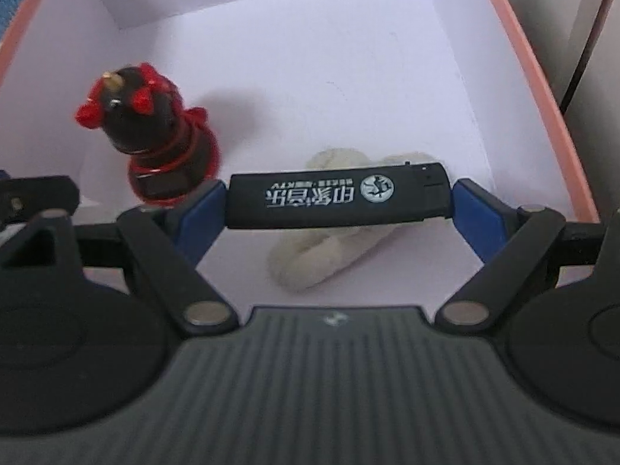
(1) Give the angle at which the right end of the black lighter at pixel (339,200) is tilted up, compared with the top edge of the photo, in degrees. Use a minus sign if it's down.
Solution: 4
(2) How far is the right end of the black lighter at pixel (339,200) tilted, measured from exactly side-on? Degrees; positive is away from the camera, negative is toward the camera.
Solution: -1
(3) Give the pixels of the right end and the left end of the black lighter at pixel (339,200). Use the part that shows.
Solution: (454,190) and (224,205)
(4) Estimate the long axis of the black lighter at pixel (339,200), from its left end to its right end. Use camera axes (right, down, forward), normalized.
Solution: [1.00, -0.05, -0.08]
